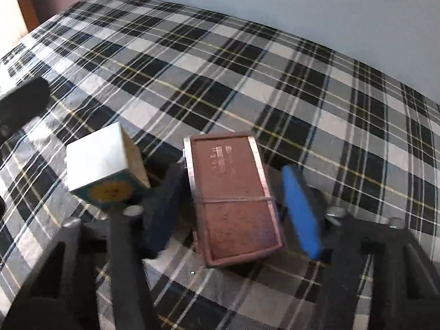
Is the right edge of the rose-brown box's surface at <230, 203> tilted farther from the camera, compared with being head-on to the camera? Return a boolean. true
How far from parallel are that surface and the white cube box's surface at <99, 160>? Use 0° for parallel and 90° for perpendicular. 11°
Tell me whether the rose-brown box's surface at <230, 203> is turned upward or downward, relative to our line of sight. up
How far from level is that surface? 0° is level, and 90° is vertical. 5°
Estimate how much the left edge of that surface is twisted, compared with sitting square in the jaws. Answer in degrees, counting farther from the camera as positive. -9
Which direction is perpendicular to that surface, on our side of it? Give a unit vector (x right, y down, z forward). (0.11, -0.44, -0.89)
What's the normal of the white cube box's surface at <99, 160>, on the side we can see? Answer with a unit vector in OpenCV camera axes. (-0.08, -0.40, -0.91)
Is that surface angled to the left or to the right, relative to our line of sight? left
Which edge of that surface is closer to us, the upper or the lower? lower
